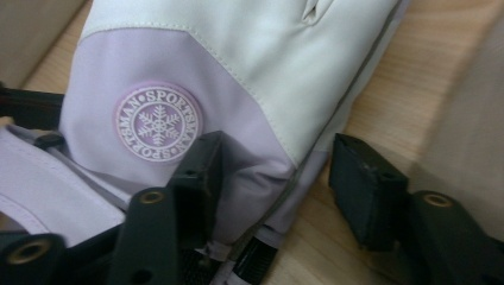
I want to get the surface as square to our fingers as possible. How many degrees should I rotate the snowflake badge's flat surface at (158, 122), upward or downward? Turn it down by 2 degrees
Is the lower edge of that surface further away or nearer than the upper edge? Further away
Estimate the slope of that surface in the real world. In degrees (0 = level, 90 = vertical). 40 degrees
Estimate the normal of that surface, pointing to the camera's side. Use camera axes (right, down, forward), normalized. x=0.01, y=0.26, z=-0.97
